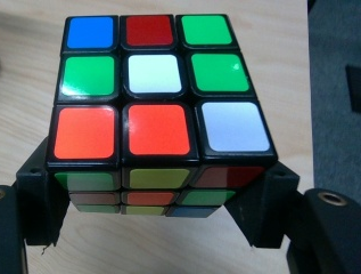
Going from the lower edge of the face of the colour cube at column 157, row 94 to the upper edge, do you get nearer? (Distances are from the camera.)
Nope.
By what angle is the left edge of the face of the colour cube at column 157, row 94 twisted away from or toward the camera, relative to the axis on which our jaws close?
Away from the camera by 3°.
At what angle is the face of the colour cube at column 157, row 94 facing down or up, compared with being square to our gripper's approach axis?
Up by 45°.
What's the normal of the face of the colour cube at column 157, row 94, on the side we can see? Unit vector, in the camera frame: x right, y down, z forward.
(0.17, -0.46, -0.87)
